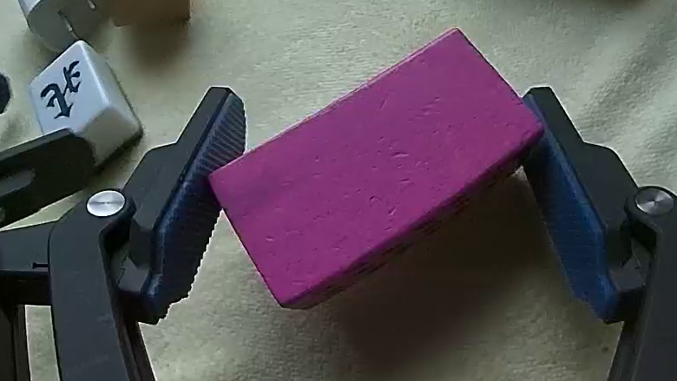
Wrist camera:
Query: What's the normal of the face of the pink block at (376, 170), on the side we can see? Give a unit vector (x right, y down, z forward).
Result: [-0.06, -0.29, -0.95]
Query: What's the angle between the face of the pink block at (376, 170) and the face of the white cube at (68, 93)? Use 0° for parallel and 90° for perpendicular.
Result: 15 degrees
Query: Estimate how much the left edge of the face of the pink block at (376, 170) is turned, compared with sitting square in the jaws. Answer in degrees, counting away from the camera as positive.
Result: 0
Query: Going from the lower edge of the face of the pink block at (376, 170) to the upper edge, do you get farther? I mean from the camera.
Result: yes
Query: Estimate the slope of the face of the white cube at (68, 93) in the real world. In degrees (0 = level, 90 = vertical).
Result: 4 degrees
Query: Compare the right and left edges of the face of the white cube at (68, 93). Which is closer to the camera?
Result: the right edge
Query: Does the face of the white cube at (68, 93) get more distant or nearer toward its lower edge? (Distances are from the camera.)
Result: nearer
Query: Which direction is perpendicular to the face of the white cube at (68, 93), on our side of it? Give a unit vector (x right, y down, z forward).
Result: [-0.32, -0.26, -0.91]
